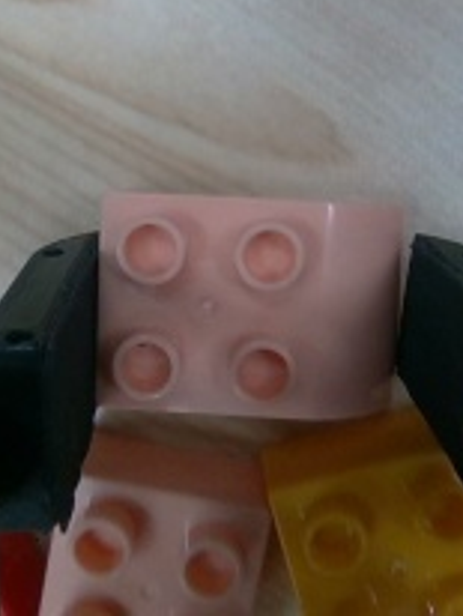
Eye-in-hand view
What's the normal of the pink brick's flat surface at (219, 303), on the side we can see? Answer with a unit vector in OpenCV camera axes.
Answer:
(-0.03, 0.16, -0.99)
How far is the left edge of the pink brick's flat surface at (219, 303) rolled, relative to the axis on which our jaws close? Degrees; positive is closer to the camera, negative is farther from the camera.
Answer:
-6
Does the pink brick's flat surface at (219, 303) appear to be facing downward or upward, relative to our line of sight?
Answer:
Down.
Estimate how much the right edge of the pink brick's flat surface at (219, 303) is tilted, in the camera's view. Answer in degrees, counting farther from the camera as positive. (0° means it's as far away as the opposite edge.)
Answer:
-3
